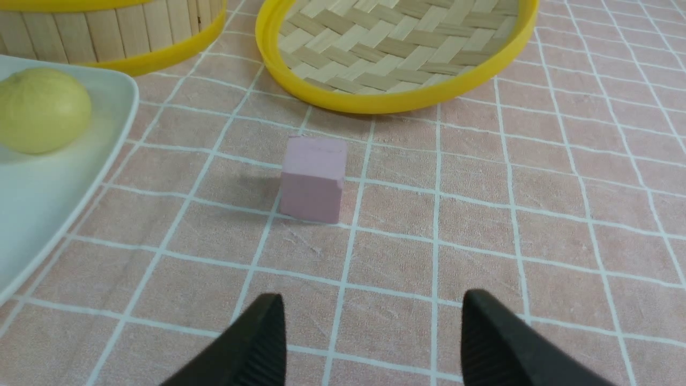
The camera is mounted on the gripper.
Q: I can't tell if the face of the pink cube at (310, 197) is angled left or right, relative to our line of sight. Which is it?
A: left
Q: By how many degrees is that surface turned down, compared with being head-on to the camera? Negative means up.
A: 44
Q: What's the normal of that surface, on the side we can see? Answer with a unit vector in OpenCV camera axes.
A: [-0.14, 0.68, -0.72]
